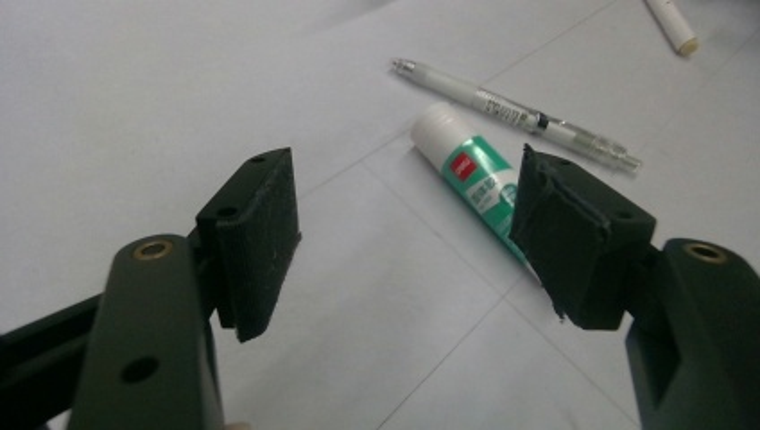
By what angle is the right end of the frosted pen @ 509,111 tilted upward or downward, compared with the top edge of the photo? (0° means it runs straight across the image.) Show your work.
Ends: right 640,166; left 393,62
Result: 23 degrees downward
